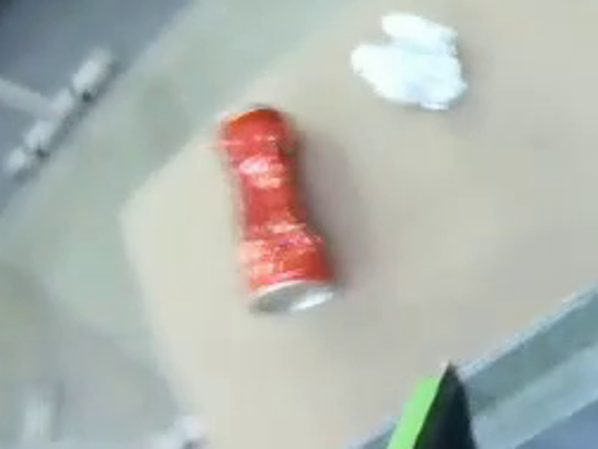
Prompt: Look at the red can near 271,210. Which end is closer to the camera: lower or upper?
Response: the lower end

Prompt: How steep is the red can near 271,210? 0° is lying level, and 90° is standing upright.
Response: 3 deg

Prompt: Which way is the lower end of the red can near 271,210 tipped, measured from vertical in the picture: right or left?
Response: right

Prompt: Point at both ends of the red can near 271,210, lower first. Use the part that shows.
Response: 292,312 and 254,107

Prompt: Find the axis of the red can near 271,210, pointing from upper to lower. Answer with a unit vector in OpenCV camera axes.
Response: (0.19, 0.93, -0.30)

